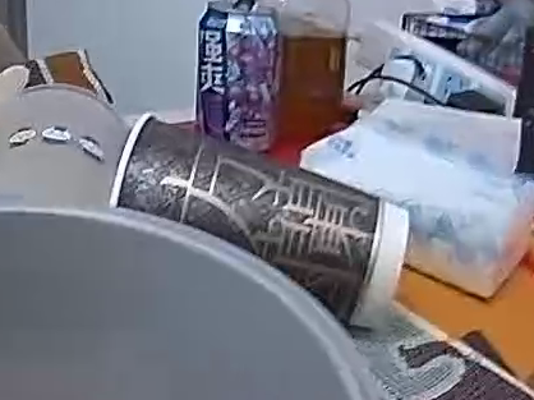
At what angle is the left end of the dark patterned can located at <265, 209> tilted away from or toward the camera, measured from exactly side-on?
1° toward
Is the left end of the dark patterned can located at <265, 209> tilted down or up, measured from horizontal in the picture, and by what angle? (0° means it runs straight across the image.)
25° up
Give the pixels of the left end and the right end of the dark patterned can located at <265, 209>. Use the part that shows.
<124, 148> and <403, 277>
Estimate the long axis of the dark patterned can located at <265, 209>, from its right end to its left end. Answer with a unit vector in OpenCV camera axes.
[-0.92, -0.40, -0.02]
